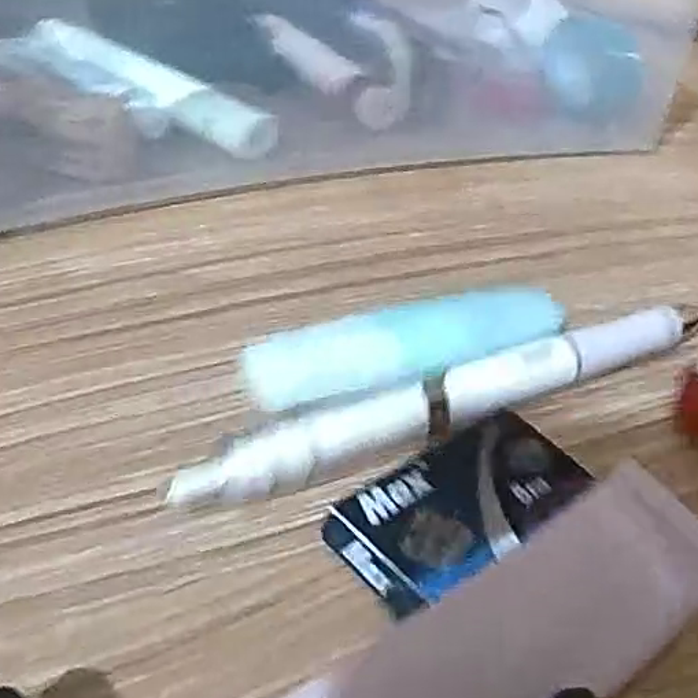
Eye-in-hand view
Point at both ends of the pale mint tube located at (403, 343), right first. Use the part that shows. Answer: (561, 302) and (245, 386)
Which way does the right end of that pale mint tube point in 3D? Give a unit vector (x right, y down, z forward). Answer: (0.87, -0.24, 0.43)
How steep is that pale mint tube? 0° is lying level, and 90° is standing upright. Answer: 0°
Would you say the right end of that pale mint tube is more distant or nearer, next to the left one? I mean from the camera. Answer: More distant
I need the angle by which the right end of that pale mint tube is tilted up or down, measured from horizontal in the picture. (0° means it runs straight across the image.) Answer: Up by 15°
